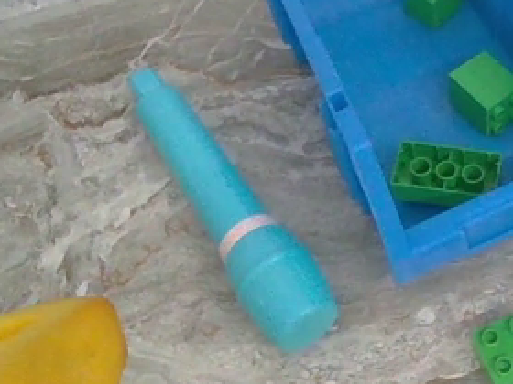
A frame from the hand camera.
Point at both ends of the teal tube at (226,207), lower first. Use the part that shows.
(316,341) and (137,71)
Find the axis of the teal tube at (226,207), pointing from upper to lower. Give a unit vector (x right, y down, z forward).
x=0.45, y=0.64, z=-0.63
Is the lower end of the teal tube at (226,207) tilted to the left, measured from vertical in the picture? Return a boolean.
false
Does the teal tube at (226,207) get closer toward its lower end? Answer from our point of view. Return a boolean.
true
